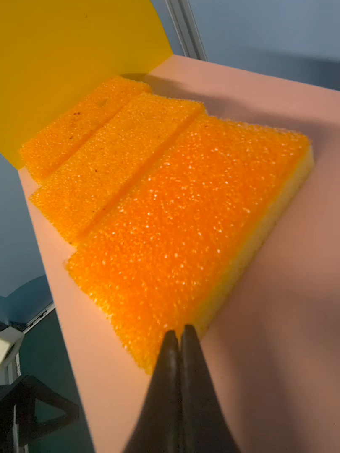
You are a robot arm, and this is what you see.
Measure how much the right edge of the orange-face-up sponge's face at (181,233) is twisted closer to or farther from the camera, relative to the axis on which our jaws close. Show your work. Normal (right, down, forward): x=-0.40, y=-0.54, z=-0.74
Line between the fingertips: x=1.00, y=0.00, z=-0.01
Result: 23 degrees closer to the camera.
